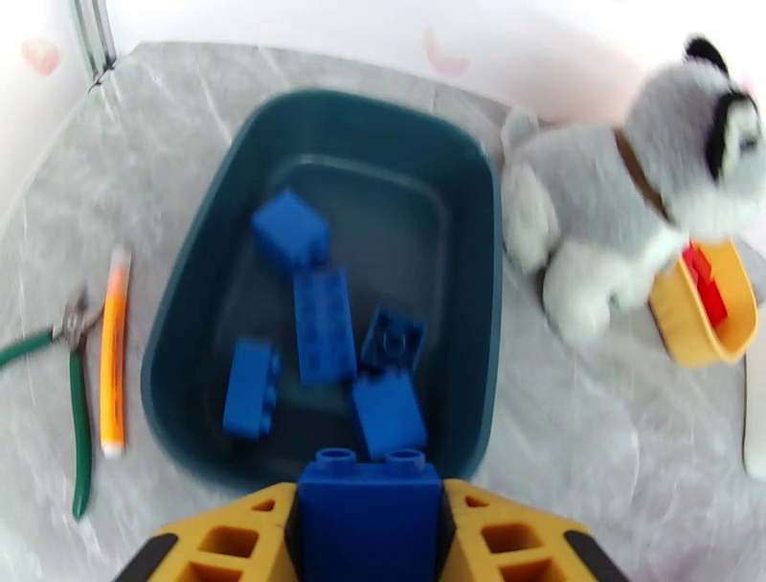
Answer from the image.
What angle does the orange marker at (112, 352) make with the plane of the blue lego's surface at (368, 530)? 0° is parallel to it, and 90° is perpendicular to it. 14 degrees
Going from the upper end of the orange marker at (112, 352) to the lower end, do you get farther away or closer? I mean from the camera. Closer
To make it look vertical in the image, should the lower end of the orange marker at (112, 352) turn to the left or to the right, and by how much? Turn it 2 degrees to the right
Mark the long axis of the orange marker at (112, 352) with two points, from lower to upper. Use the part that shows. (114, 458) and (123, 245)
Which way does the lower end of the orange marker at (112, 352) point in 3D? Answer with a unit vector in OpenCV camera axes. (0.16, 0.91, -0.38)
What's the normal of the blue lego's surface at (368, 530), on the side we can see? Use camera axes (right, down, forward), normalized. (0.01, -0.15, -0.99)
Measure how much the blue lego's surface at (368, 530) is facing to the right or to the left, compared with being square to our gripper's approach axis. 2 degrees to the left
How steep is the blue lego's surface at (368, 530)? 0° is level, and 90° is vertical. 19 degrees
